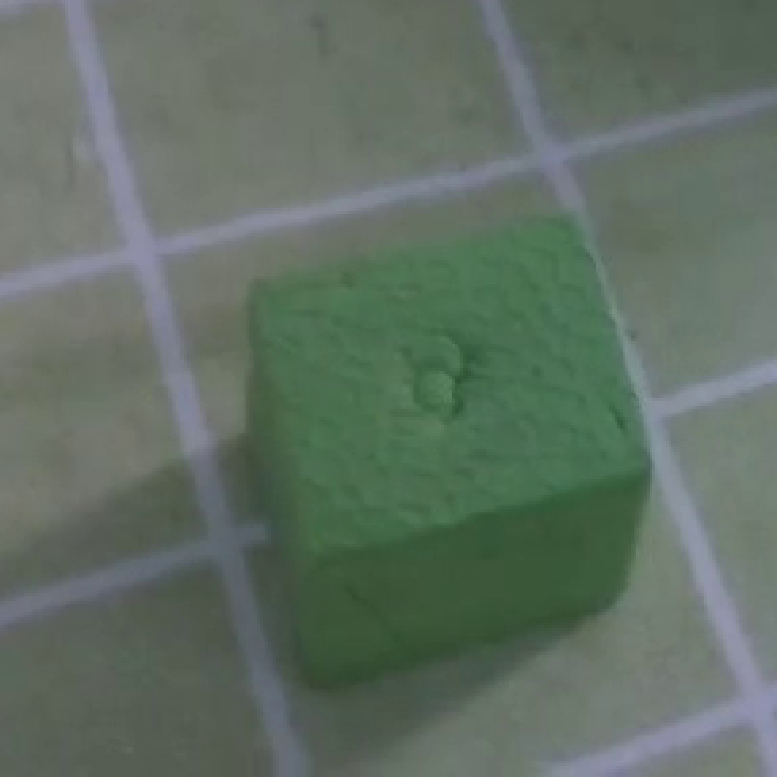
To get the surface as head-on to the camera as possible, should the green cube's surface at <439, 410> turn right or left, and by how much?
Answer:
Turn it left by 1°
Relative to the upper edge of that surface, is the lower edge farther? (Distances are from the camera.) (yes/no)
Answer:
No
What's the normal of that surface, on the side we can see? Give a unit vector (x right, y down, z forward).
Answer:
[0.01, -0.46, -0.89]
